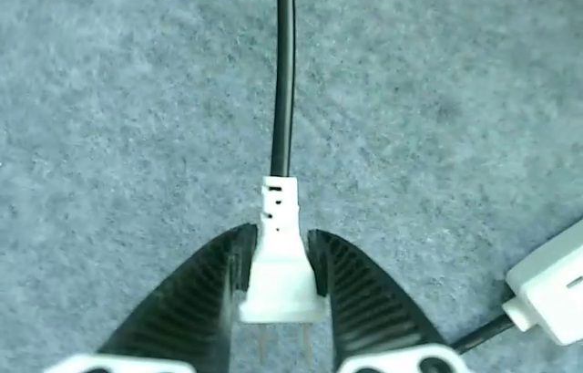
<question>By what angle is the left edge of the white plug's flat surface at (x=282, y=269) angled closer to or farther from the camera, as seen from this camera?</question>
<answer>closer by 1 deg</answer>
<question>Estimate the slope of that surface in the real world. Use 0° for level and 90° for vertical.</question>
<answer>16 deg</answer>
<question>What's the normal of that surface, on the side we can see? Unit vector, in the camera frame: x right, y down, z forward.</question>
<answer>x=0.03, y=-0.12, z=-0.99</answer>
